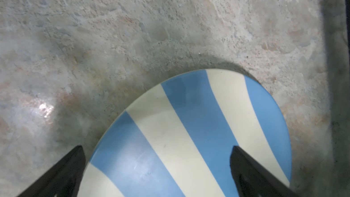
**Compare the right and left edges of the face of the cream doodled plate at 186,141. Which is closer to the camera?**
Left.

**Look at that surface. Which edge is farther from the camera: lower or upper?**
Lower.

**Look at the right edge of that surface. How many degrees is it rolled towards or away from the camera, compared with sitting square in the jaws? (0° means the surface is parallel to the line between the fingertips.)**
Away by 17 degrees.

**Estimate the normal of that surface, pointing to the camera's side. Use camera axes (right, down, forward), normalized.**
x=0.40, y=0.27, z=-0.87

